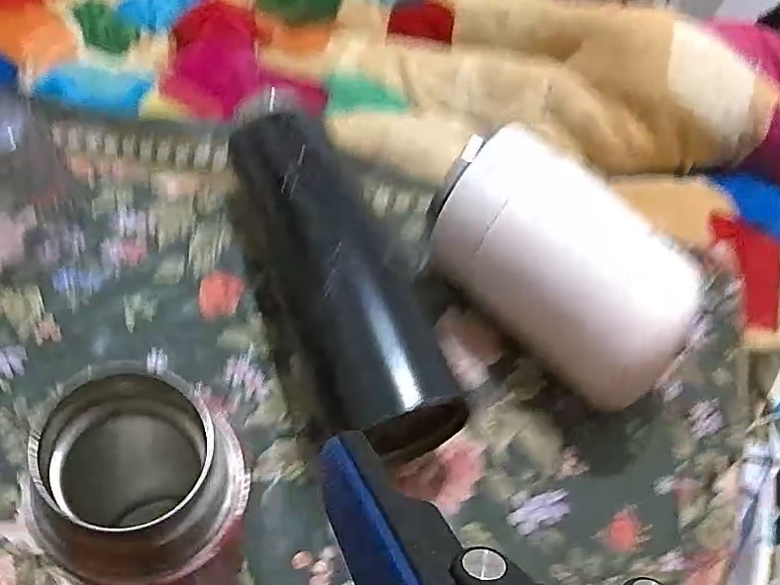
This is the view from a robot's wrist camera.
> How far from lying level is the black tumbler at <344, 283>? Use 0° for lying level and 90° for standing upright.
1°.
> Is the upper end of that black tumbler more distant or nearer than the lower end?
More distant.
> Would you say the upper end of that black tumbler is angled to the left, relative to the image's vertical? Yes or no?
Yes.
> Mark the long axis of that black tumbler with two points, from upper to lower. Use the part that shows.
<262, 113> and <415, 458>
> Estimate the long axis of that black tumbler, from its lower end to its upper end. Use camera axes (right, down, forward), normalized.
[-0.38, -0.77, 0.52]
